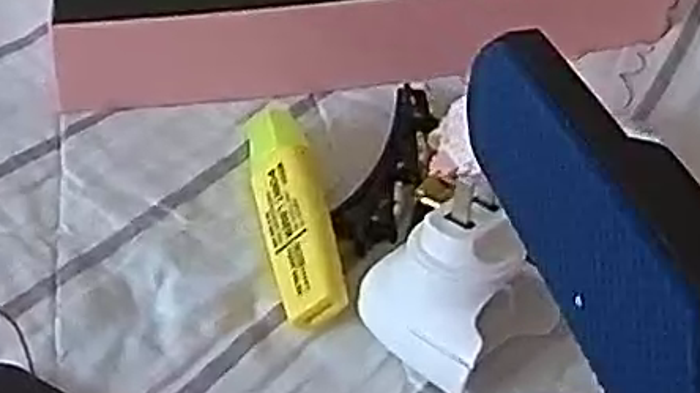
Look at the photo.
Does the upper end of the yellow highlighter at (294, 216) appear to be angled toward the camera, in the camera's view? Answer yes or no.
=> No.
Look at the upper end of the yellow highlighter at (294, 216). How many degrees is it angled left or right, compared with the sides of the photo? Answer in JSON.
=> {"direction": "left", "degrees": 14}
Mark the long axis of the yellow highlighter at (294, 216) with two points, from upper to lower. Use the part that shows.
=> (266, 108) and (321, 324)
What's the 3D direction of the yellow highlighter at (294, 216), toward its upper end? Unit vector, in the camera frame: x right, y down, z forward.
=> [-0.24, -0.71, 0.66]
